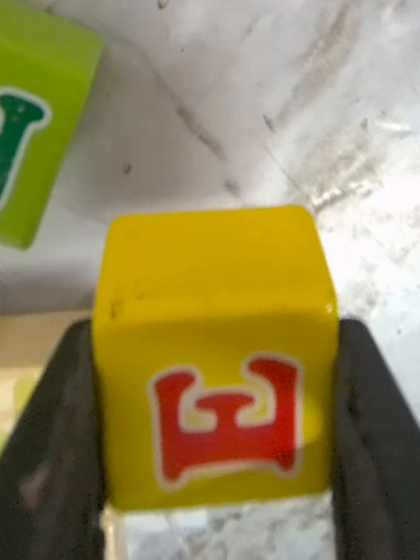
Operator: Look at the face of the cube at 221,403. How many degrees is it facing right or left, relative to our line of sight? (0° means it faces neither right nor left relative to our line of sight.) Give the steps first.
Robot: Normal (right, down, forward): [0.06, 0.54, -0.84]
Result: 6° right
